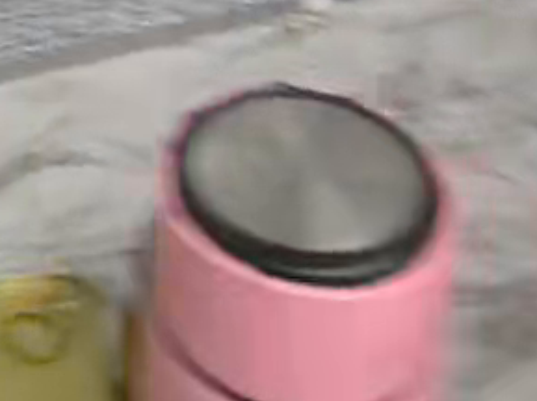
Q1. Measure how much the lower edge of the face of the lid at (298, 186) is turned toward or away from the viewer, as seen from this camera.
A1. Toward the viewer by 44°.

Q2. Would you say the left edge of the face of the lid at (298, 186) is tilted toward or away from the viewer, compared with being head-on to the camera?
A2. Toward the viewer.

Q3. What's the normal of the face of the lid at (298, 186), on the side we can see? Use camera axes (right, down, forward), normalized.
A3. x=0.15, y=-0.68, z=-0.72

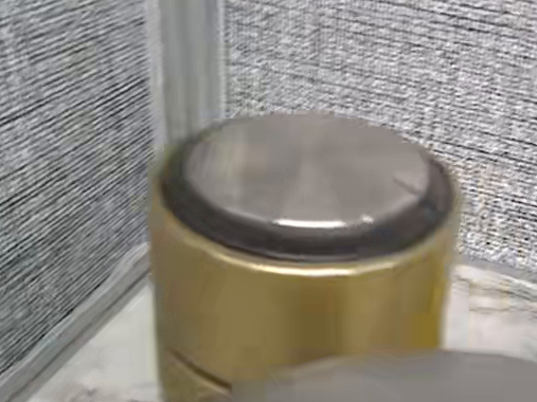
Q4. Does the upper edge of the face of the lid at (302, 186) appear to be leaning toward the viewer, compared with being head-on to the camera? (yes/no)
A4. No.

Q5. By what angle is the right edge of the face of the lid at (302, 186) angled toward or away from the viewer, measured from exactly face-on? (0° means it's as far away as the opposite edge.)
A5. Away from the viewer by 3°.

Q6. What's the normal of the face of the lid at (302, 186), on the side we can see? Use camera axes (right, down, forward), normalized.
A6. x=0.00, y=-0.85, z=-0.52

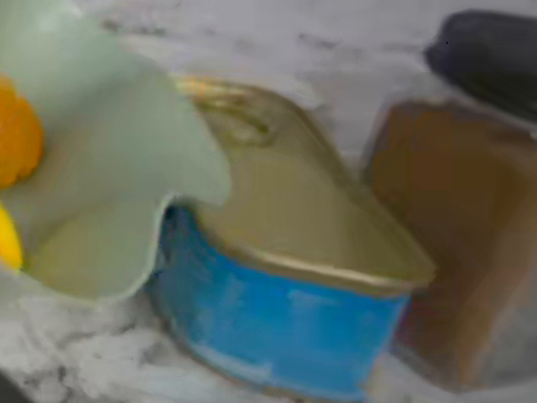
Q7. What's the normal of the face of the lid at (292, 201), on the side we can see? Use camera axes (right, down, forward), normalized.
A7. x=0.27, y=-0.79, z=-0.55

